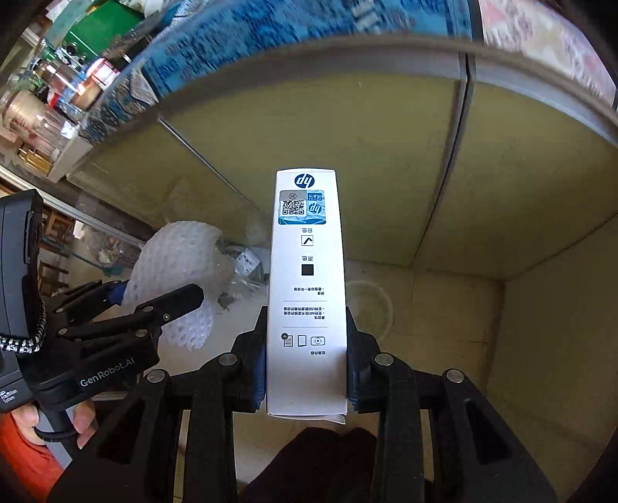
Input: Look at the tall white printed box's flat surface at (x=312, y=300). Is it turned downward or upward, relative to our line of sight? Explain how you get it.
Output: Normal (right, down, forward): [0.02, -0.40, -0.92]
Result: Up.
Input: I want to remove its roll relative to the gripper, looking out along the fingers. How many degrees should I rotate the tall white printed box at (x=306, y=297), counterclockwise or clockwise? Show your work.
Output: Ends: upper (x=304, y=168); lower (x=306, y=424)
Axis, lower to upper (right, down, forward): [-0.01, -0.92, 0.39]
Fingers: [-0.03, -0.24, 0.97]
Result: 0°.
